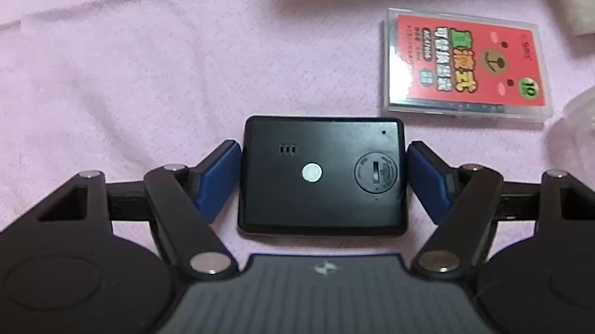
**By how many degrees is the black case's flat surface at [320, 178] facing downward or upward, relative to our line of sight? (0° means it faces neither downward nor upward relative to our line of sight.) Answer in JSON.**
{"direction": "up", "degrees": 10}

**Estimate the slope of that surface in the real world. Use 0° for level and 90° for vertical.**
3°.

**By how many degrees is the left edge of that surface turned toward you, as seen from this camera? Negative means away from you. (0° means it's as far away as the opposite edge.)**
-1

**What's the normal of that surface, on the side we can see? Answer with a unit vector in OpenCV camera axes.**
(-0.08, -0.20, -0.98)

